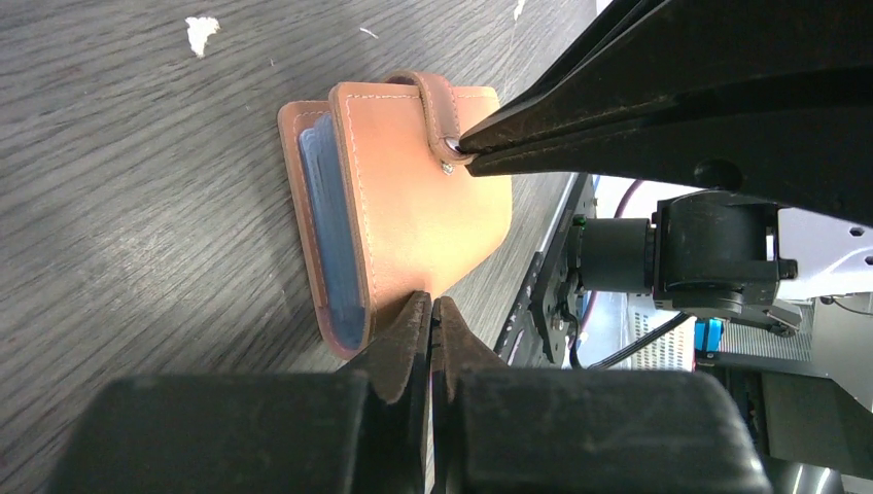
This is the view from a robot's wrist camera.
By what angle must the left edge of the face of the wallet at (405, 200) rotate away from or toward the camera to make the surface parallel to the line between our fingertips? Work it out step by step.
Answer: Normal (right, down, forward): [0.84, 0.03, -0.54]
Line between the fingertips: [1.00, 0.00, 0.00]
Result: Turn it 57° away from the camera
